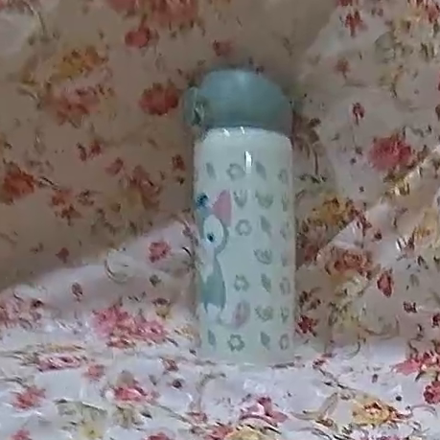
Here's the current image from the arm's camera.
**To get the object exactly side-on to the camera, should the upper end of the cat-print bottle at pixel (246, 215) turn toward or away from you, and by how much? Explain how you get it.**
Ends: upper (240, 69); lower (246, 363)
Axis, lower to upper (right, down, forward): (0.00, -1.00, 0.10)
Result: turn it 6° toward me

